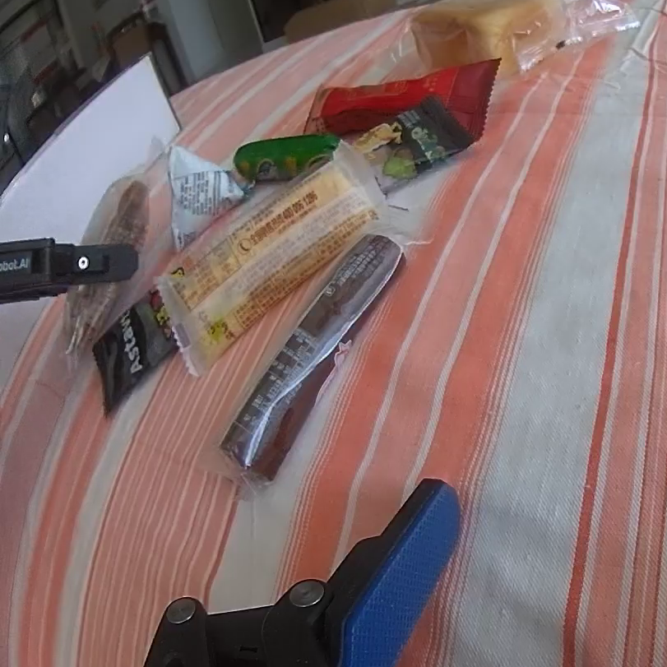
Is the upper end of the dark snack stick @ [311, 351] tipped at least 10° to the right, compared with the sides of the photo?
yes
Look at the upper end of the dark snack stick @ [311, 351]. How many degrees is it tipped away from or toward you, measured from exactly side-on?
away by 18°
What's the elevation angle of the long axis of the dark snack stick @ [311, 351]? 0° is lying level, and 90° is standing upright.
1°
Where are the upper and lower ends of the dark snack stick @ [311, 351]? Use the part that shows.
[389, 238] and [245, 472]
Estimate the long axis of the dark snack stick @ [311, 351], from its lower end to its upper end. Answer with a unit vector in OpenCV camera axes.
x=0.53, y=-0.77, z=0.34
